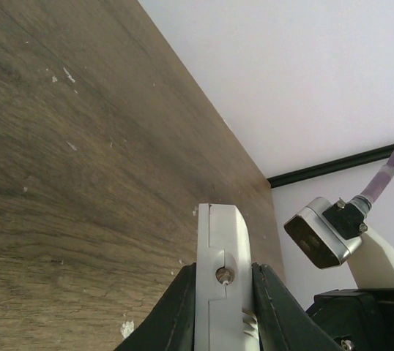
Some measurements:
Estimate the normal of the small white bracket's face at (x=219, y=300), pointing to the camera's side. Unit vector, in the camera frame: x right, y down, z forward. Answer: x=-0.08, y=-0.55, z=-0.83
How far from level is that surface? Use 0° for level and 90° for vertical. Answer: 65°
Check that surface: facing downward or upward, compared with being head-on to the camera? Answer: Up
